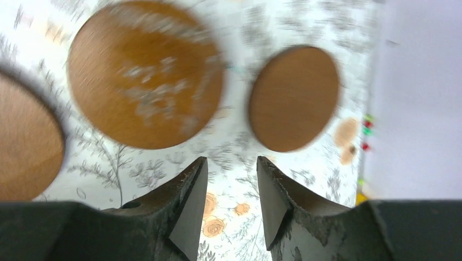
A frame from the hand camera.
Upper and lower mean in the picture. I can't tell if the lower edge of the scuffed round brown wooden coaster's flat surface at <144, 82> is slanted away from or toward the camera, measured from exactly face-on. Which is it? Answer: Away from the camera
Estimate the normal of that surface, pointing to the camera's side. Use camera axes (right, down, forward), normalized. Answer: (0.39, 0.39, -0.83)
